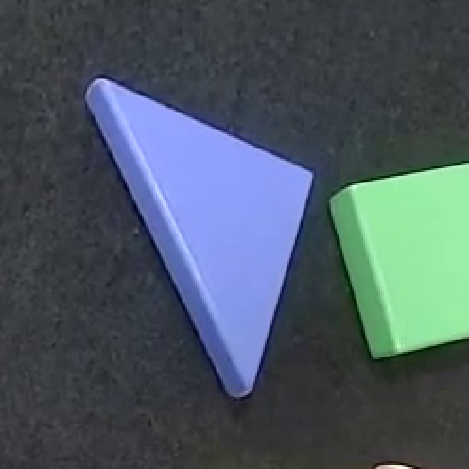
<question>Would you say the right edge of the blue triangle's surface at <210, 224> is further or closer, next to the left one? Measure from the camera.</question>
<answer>further</answer>
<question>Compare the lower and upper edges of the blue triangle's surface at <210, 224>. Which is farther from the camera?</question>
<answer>the upper edge</answer>
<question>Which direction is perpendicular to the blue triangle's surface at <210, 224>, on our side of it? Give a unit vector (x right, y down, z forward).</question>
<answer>(0.48, -0.31, -0.82)</answer>
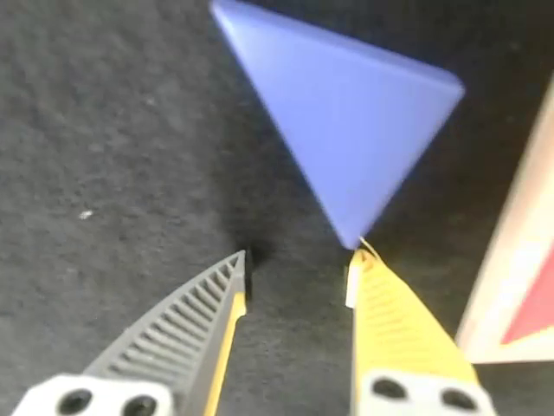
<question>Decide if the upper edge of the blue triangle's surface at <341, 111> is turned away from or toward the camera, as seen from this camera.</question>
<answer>toward the camera</answer>
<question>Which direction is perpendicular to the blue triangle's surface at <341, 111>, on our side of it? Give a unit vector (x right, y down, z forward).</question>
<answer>(-0.02, 0.66, -0.75)</answer>
